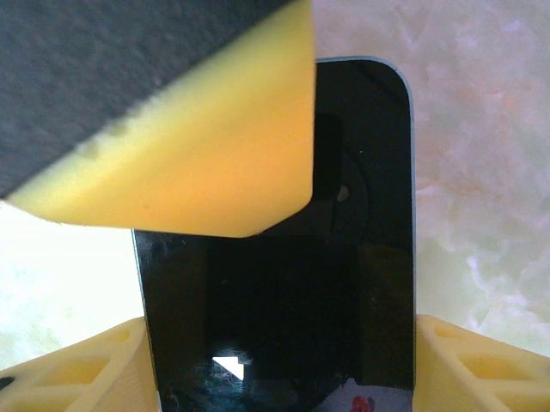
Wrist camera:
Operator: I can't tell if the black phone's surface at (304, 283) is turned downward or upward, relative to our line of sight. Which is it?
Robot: downward
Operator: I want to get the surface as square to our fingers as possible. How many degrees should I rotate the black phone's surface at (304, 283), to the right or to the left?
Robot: turn it 1 deg to the left
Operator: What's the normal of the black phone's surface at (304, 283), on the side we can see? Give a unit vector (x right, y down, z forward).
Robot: [-0.01, 0.11, -0.99]
